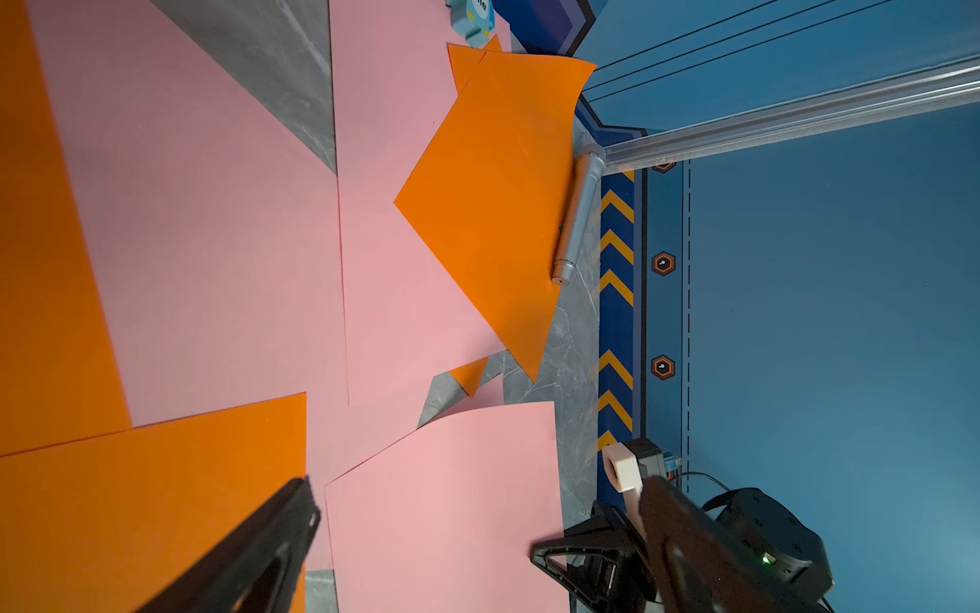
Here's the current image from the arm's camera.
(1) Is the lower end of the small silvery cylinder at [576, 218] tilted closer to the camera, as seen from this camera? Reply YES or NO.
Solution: YES
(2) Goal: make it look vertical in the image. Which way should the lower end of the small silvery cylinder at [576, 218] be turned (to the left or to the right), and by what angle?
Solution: turn it right by 15°
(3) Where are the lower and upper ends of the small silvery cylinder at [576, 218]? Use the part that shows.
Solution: [558, 285] and [596, 143]
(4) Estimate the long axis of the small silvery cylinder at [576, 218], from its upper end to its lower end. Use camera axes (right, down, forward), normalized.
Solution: [-0.31, 0.89, -0.33]
